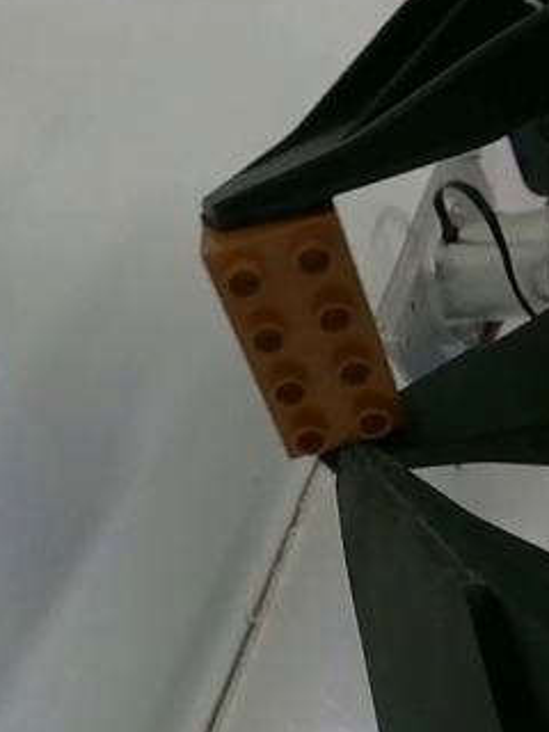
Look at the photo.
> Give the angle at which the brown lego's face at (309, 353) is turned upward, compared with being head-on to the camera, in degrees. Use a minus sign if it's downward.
-31
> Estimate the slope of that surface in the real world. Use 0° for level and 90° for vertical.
58 degrees
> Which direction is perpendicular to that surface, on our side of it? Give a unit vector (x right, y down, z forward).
(0.10, 0.52, -0.85)
